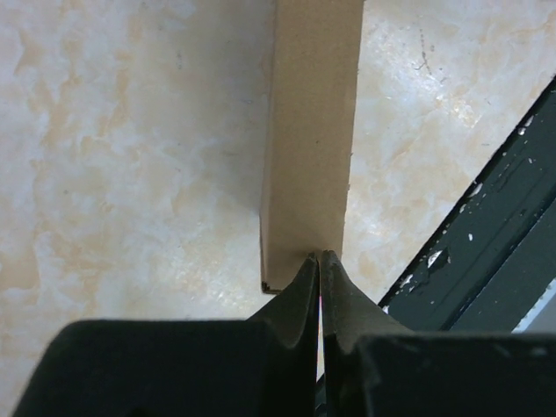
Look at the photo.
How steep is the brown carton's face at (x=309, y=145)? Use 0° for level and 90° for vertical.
6 degrees
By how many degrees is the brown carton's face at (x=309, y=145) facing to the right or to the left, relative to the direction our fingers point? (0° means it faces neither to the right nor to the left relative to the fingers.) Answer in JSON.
{"direction": "right", "degrees": 3}
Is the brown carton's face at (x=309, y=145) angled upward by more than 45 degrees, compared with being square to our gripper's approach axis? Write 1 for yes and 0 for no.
0
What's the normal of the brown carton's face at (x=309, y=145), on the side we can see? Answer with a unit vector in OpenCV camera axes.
[-0.07, 0.23, -0.97]
